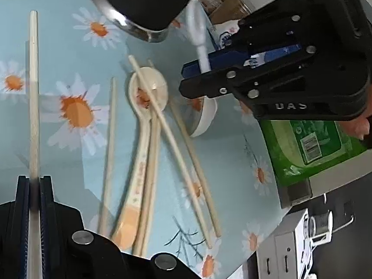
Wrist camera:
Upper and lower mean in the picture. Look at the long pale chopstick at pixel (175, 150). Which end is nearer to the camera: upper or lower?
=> upper
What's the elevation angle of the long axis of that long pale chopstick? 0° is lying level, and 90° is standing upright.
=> 6°
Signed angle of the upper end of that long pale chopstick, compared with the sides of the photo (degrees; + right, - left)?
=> -23
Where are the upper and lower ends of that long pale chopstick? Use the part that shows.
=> (129, 55) and (209, 248)
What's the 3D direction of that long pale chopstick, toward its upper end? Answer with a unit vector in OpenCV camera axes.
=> (-0.41, -0.90, -0.14)
